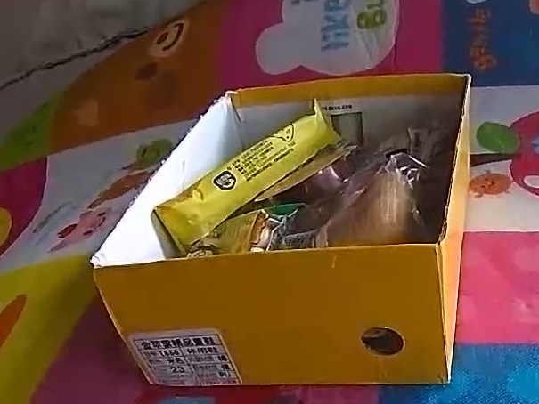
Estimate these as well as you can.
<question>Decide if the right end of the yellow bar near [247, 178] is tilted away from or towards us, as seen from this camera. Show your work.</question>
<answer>Ends: right [335, 125]; left [163, 236]
Axis, left to right (right, down, forward): x=0.70, y=-0.47, z=0.54
Result: Away.</answer>
